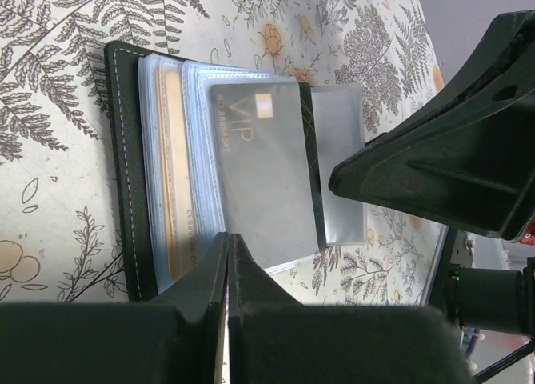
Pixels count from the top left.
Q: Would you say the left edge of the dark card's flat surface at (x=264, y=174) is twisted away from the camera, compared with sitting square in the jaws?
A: Nope
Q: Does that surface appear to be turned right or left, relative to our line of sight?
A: Right
